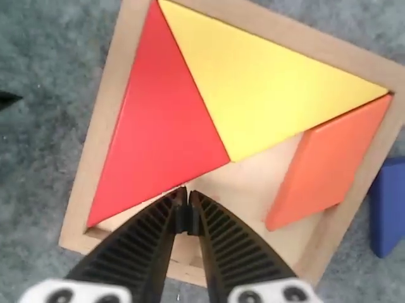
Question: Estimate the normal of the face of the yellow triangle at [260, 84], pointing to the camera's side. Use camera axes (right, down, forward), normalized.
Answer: x=0.06, y=0.25, z=-0.97

